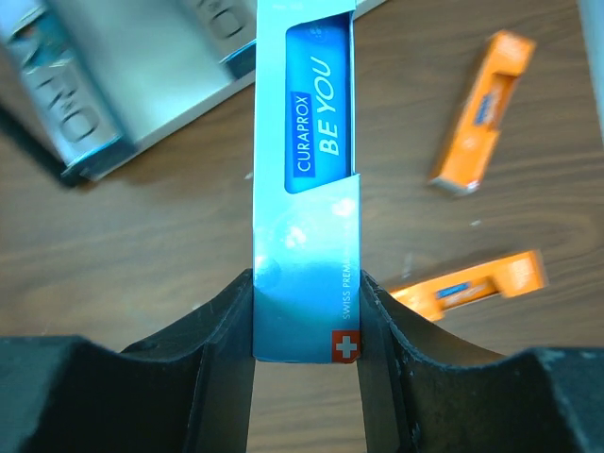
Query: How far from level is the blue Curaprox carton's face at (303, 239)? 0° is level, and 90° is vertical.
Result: 3°
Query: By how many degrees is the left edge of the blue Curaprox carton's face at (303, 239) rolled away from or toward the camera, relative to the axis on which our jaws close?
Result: 1° toward
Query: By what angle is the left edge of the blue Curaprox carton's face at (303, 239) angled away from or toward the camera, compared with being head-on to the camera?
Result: 0°
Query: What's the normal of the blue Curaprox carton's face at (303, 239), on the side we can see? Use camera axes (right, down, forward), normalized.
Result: (0.00, -0.13, -0.99)
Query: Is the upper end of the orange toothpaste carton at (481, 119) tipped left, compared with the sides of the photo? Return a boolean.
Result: false
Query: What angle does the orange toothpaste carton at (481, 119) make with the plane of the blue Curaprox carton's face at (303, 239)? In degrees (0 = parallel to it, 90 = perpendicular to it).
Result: 4°
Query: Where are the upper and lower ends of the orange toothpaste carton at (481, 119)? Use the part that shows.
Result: (515, 32) and (452, 193)
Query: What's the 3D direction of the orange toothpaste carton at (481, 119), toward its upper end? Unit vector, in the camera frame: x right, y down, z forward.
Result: (0.39, -0.92, 0.05)
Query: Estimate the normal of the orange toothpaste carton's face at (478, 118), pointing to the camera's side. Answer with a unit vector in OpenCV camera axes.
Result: (0.00, -0.04, -1.00)
